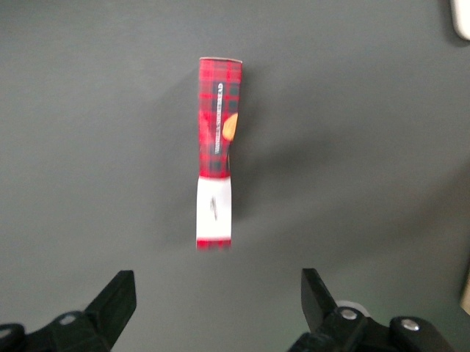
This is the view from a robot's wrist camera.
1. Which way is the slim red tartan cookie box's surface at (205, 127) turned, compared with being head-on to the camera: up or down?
Down
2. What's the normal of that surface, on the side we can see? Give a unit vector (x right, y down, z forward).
[0.12, 0.32, -0.94]
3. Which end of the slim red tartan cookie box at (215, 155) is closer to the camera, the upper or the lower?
Upper
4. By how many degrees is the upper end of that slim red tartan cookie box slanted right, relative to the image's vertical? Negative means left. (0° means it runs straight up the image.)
2
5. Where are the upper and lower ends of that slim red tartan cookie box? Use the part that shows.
(220, 57) and (212, 249)
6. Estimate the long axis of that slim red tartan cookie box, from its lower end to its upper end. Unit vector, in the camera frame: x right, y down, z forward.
[0.06, -0.95, -0.32]
